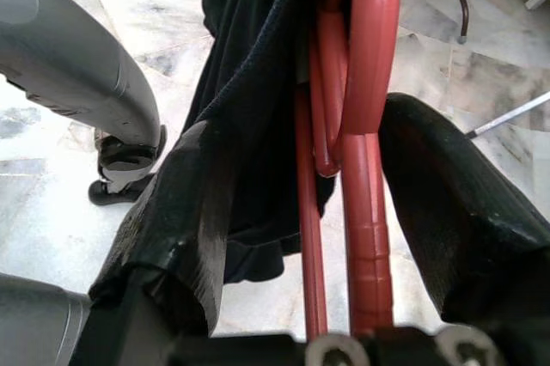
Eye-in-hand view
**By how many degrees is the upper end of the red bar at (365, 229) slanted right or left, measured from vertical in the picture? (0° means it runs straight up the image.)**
Left by 5 deg.

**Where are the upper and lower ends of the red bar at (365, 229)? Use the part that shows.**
(356, 134) and (375, 336)

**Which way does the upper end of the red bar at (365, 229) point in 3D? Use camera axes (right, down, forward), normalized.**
x=-0.05, y=-0.99, z=0.11

